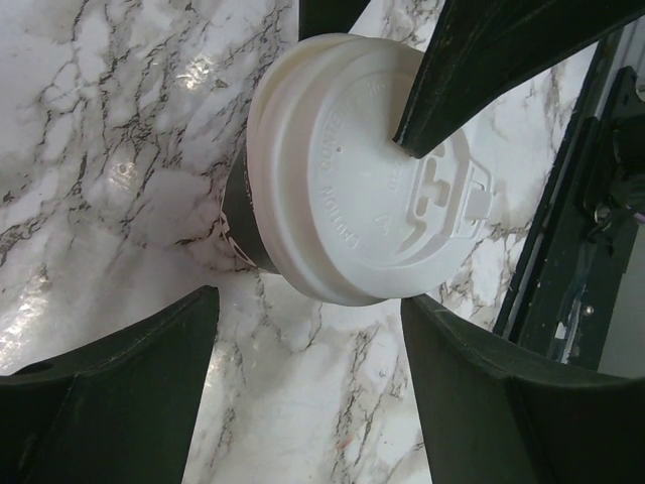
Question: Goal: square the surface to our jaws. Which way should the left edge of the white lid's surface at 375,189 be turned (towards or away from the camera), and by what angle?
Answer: turn it 32° away from the camera

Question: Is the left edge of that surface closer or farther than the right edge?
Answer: closer

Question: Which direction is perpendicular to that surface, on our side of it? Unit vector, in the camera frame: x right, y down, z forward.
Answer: x=0.52, y=0.04, z=-0.85

